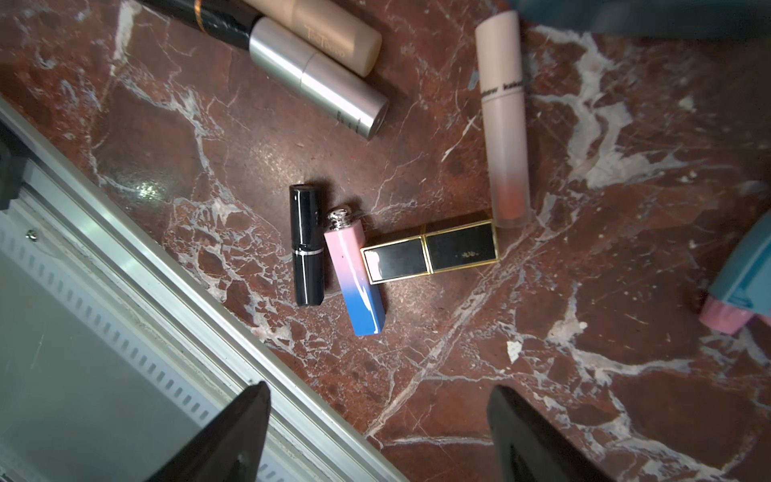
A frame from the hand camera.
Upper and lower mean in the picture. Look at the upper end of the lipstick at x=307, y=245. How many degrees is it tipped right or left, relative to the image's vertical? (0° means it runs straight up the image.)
Left by 3 deg
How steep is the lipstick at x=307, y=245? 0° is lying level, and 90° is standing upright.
2 deg
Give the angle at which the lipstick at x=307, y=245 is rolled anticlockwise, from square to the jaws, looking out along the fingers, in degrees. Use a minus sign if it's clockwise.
0
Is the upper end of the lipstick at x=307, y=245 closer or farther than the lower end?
Closer
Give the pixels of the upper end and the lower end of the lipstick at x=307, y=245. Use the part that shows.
x=304, y=184 and x=311, y=306
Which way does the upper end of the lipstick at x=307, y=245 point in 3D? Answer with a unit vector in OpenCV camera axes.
x=0.02, y=-0.96, z=-0.28
